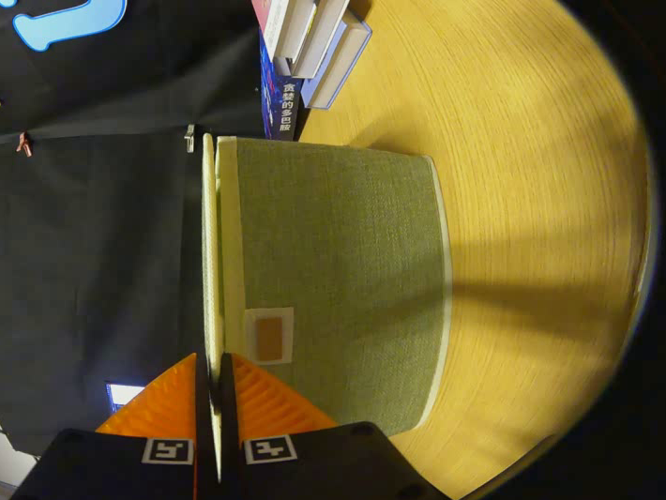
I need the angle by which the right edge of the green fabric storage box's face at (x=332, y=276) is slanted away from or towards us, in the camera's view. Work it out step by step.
Normal (right, down, forward): x=0.44, y=-0.06, z=-0.89
Result: away by 26°
